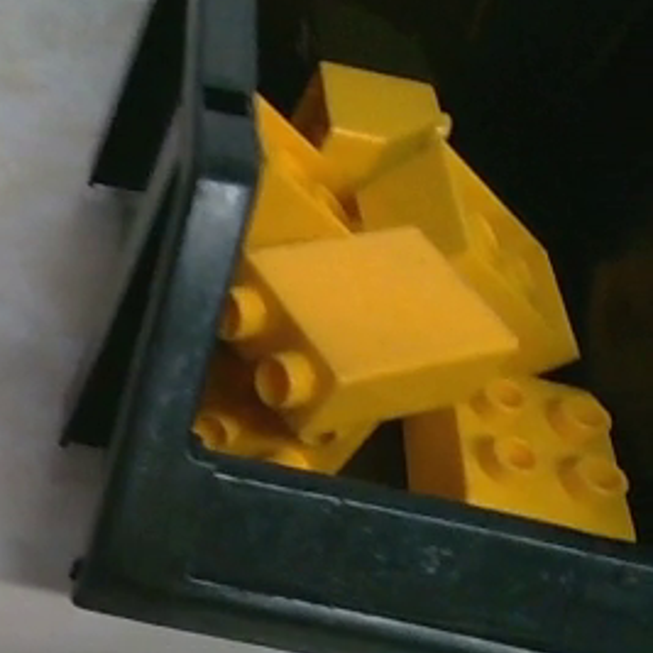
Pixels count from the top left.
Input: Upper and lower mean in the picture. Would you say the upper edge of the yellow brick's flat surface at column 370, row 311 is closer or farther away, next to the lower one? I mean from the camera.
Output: farther away
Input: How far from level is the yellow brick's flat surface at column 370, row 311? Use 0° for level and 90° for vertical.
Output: 2 deg
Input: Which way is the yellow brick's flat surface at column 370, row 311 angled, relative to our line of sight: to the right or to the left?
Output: to the right
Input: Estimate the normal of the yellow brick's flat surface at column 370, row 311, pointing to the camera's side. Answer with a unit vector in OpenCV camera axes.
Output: [0.41, -0.68, -0.60]
